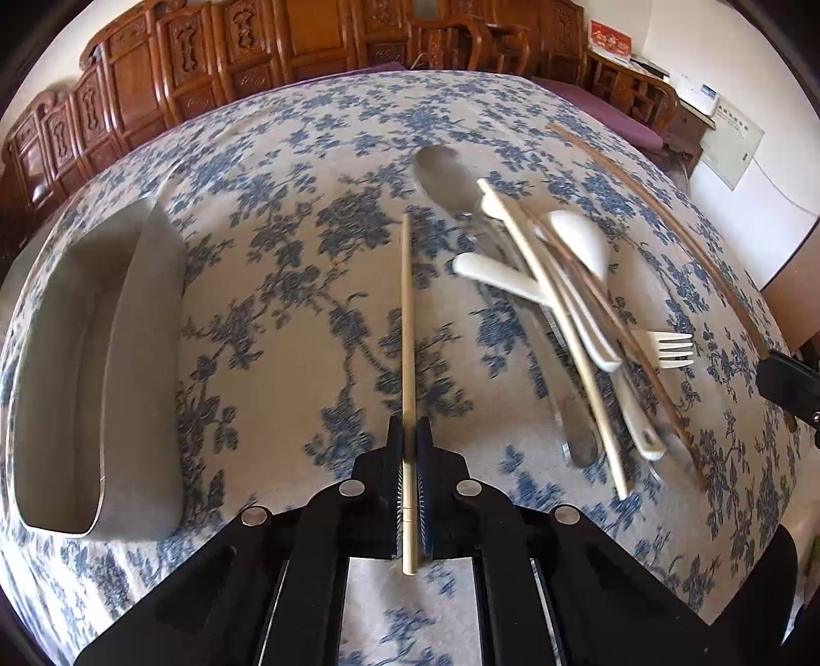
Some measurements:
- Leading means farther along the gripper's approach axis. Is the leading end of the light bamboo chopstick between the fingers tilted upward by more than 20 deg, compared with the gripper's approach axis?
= yes
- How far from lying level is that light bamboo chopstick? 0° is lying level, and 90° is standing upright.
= 3 deg
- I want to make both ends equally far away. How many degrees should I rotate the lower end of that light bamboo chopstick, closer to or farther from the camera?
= turn it farther from the camera by 31 deg
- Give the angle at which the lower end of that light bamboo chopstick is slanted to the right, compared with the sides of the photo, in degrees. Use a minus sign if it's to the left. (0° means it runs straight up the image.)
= 1
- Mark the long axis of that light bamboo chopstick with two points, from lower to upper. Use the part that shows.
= column 411, row 574 and column 406, row 213
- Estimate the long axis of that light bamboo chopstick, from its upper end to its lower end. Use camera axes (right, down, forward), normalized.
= [0.02, 0.84, -0.54]
